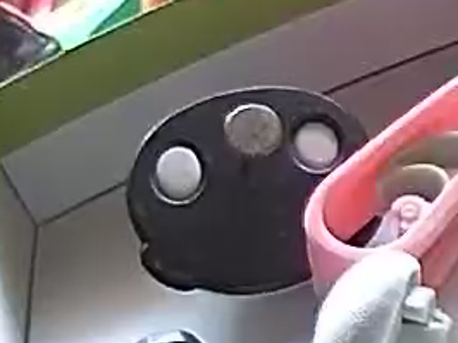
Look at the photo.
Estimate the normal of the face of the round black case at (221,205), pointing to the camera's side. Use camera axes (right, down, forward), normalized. x=-0.05, y=-0.53, z=-0.85
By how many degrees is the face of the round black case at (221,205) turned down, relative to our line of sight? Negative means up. -30
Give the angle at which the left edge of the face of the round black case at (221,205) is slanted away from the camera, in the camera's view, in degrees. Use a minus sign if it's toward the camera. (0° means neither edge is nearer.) 4
